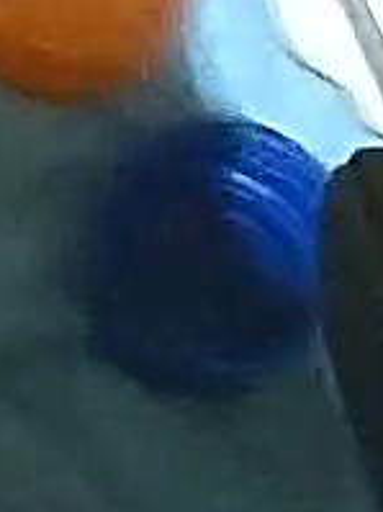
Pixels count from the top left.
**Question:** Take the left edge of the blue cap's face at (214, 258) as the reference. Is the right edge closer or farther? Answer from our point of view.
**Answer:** Farther.

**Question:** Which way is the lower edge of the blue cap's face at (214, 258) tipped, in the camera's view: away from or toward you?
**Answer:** Toward.

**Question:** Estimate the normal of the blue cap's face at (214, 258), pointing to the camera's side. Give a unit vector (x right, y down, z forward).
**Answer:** [0.21, -0.41, -0.89]

